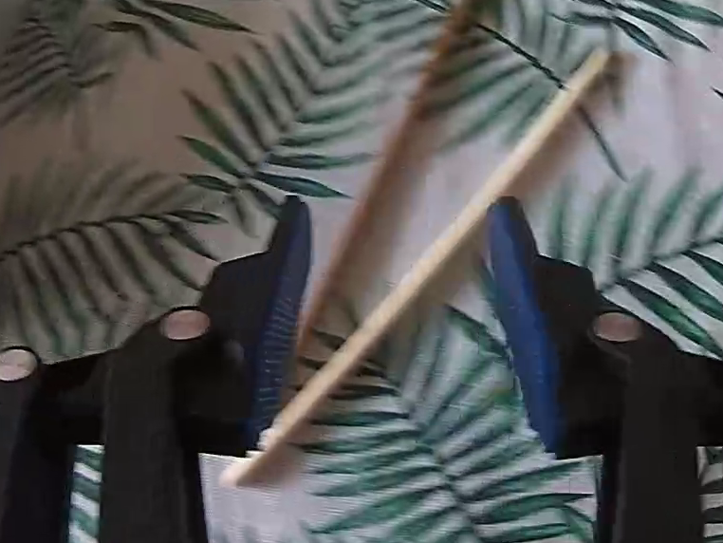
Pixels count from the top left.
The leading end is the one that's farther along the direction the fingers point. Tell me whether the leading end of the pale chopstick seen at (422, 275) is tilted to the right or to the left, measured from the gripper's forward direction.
Right

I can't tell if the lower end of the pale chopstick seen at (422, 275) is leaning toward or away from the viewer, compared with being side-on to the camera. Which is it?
Toward

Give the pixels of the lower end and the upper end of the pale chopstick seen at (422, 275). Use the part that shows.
(223, 484) and (603, 47)

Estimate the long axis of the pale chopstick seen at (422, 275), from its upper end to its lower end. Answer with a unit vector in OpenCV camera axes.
[-0.66, 0.74, -0.08]

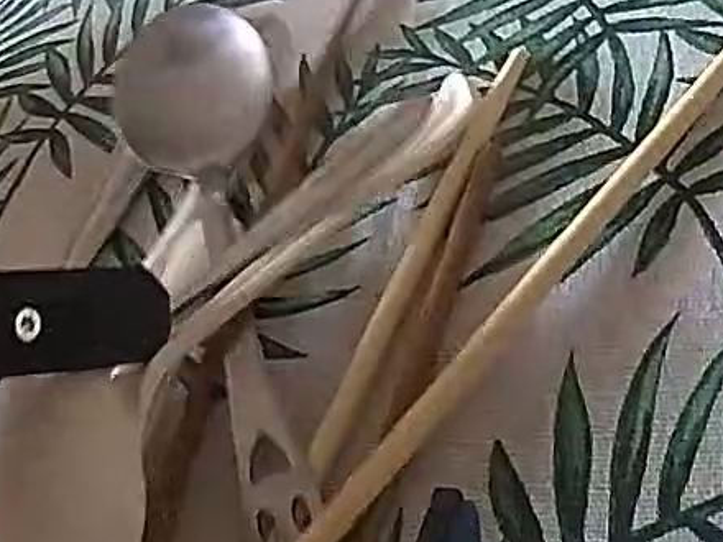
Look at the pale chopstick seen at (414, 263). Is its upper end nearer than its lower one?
No

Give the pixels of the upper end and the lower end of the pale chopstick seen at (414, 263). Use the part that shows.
(521, 50) and (313, 480)

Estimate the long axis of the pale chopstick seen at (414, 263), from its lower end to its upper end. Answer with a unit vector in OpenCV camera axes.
[0.41, -0.79, 0.45]

